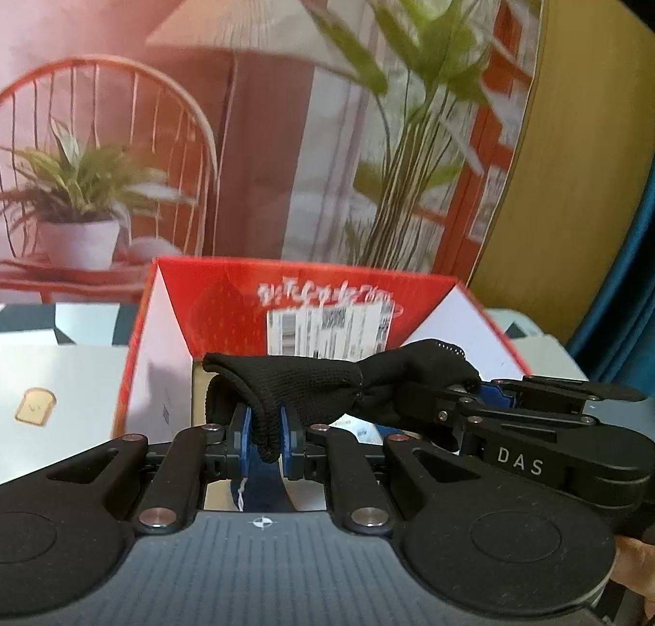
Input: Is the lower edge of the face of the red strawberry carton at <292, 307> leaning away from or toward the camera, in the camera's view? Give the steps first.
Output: Normal (right, down, forward): x=0.25, y=0.56, z=-0.79
Result: Away
